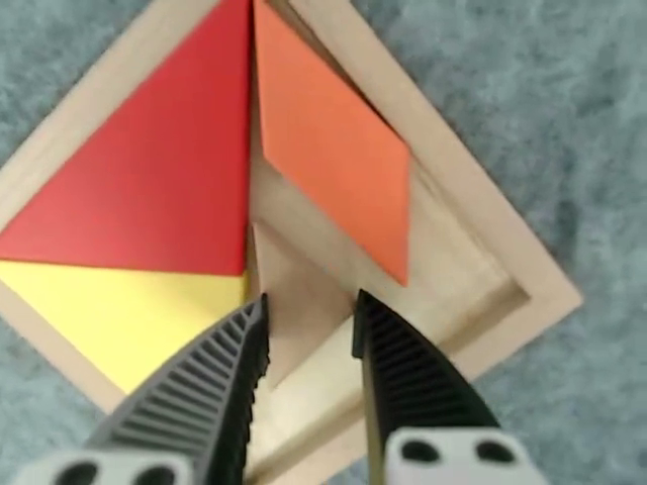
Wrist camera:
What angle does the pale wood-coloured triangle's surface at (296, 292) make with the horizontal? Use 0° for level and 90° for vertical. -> 14°
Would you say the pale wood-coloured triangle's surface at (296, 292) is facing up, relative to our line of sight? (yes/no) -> no
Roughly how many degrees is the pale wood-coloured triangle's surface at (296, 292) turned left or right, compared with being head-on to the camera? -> right by 3°
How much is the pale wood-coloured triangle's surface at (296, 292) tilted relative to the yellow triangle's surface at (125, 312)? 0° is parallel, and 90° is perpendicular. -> 13°
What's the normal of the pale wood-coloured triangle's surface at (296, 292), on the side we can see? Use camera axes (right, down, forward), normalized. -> (0.11, 0.11, -0.99)
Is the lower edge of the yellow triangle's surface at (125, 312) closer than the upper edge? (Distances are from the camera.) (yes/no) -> no
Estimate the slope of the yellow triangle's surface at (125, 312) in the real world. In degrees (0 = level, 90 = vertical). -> 1°
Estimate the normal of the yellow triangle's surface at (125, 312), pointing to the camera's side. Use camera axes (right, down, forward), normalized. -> (-0.05, 0.27, -0.96)
